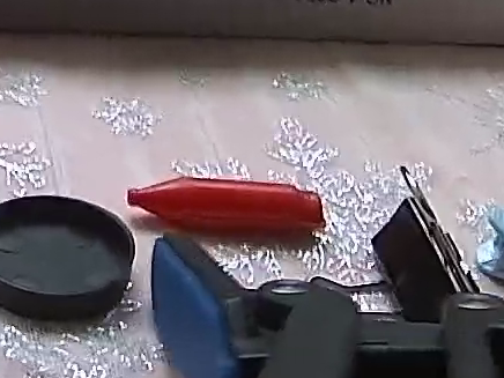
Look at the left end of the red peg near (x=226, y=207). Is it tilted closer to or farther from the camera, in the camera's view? closer
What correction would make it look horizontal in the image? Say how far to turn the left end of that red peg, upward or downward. turn it down by 5 deg
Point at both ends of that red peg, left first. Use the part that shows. (x=127, y=197) and (x=325, y=215)
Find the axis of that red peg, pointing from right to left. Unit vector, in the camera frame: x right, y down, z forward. [-0.97, -0.09, -0.22]
